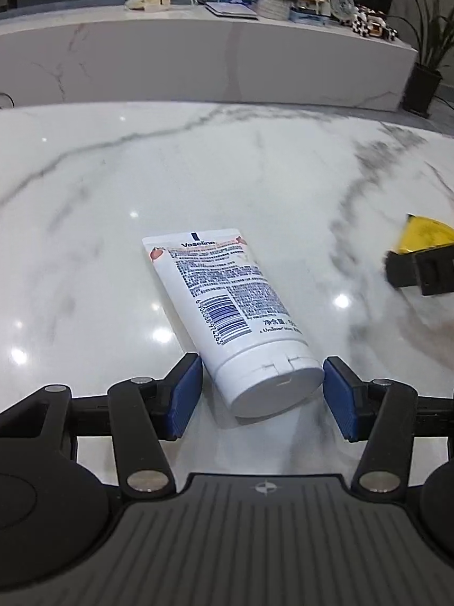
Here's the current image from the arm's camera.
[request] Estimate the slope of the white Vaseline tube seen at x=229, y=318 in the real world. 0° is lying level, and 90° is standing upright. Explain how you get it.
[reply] Ends: upper x=170, y=221; lower x=290, y=413
Axis, lower to upper (right, down, forward): x=-0.44, y=-0.69, z=0.57
Up: x=0.11, y=-0.61, z=-0.79
Result: 4°
